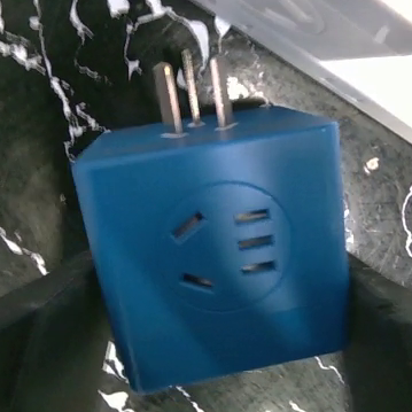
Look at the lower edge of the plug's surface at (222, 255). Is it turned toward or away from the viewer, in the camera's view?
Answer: away
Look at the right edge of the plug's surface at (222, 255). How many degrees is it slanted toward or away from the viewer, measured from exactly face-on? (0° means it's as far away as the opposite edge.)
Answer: 8° away
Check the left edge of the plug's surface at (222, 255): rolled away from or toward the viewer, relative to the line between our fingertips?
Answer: toward
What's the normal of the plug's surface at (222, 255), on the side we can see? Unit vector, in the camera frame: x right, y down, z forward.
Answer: (0.09, 0.26, -0.96)
